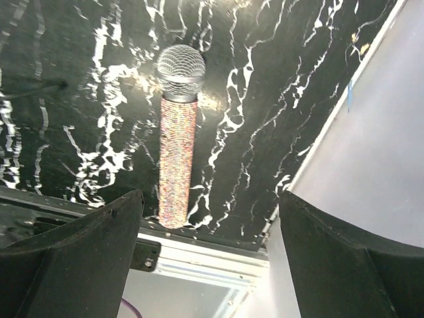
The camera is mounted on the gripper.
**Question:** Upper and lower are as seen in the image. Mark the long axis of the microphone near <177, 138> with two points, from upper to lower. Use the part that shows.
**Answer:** <184, 44> and <170, 228>

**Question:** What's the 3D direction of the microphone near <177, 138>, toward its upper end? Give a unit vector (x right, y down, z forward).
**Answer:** (0.14, -0.81, -0.57)

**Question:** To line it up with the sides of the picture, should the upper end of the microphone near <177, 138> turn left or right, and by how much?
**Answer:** turn it 4° left

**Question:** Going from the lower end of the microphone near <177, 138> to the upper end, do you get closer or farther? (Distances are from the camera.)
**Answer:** closer

